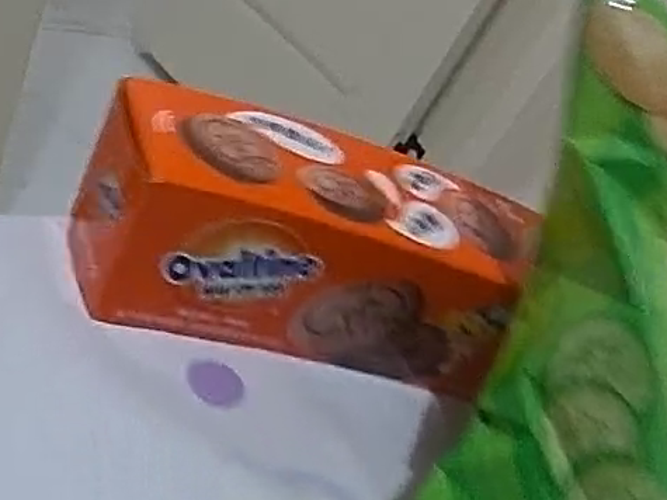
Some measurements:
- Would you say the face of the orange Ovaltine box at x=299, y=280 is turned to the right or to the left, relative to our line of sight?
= Right
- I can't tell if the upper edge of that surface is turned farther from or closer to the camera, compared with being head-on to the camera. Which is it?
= Closer
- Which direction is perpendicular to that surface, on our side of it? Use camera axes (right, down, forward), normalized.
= x=0.23, y=0.70, z=-0.68
